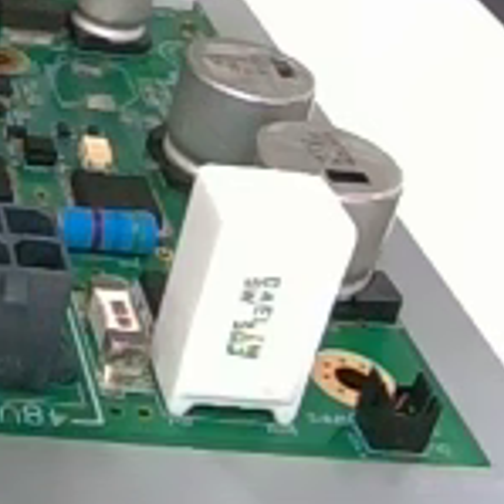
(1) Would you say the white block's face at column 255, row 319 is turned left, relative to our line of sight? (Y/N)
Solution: N
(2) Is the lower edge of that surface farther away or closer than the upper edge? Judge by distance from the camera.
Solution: Farther away
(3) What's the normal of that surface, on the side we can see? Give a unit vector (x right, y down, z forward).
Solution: [0.31, 0.55, -0.78]
